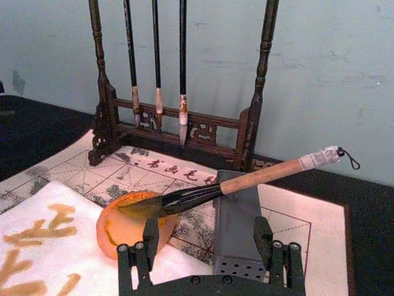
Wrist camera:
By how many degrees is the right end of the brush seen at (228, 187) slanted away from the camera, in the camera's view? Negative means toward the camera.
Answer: -23
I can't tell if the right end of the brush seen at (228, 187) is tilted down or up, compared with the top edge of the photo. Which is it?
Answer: up
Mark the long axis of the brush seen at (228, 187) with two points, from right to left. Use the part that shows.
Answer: (344, 152) and (120, 218)
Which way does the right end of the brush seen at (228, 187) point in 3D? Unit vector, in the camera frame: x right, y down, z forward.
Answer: x=0.86, y=-0.33, z=-0.38
